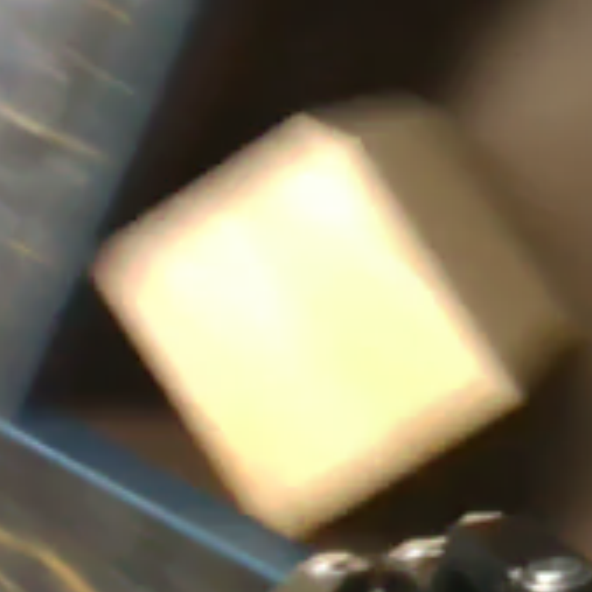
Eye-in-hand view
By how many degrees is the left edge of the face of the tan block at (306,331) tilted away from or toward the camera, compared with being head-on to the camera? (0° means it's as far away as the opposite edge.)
20° away.
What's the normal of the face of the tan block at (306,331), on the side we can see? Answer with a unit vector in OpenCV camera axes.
(-0.34, 0.15, -0.93)
